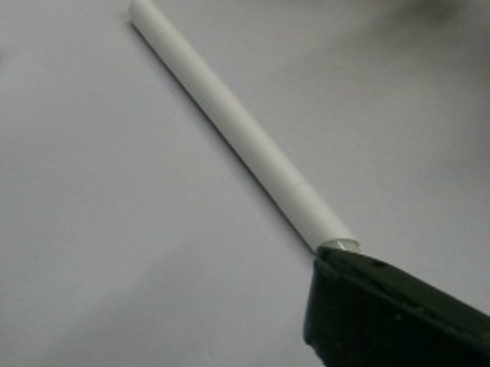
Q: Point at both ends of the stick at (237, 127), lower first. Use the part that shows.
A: (345, 258) and (131, 0)
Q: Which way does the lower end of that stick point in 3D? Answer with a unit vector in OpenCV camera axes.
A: [0.55, 0.75, -0.36]
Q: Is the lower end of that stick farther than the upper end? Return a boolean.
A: false
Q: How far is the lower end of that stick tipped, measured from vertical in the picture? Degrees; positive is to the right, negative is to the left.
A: 40
